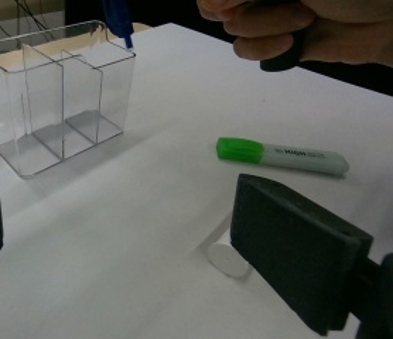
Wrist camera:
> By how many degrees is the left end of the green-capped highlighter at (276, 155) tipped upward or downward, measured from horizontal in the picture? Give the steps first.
Ends: left (216, 147); right (349, 165)
Result: 8 degrees upward
